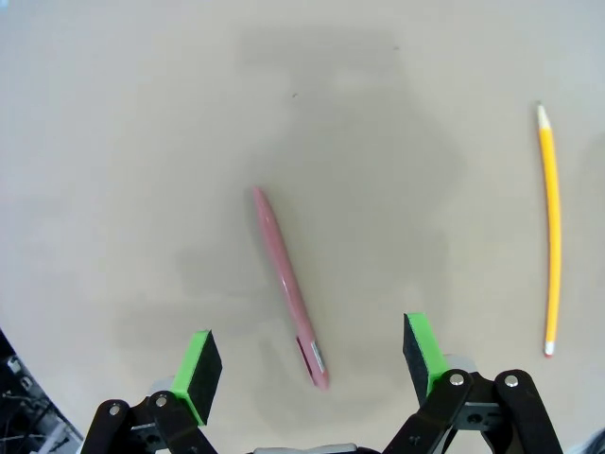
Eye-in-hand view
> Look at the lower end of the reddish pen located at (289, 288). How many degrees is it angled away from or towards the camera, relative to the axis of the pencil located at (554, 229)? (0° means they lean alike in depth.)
1 deg away.
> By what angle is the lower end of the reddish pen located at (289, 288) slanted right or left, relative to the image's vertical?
18 deg right.
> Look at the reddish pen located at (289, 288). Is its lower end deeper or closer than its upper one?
Deeper.
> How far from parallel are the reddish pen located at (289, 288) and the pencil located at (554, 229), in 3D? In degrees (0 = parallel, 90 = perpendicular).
3 deg.
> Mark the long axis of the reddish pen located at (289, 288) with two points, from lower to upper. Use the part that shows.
(324, 390) and (257, 186)
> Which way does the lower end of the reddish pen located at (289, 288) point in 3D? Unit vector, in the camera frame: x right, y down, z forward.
(0.26, 0.92, 0.30)
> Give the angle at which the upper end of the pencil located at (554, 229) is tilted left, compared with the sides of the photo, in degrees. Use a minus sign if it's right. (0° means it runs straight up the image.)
2
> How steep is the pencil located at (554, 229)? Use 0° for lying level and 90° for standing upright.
0 deg.
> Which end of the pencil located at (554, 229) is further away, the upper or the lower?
Lower.
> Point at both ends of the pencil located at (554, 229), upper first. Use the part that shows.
(539, 103) and (548, 357)
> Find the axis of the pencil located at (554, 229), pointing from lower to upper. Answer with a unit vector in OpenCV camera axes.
(-0.32, -0.90, -0.29)
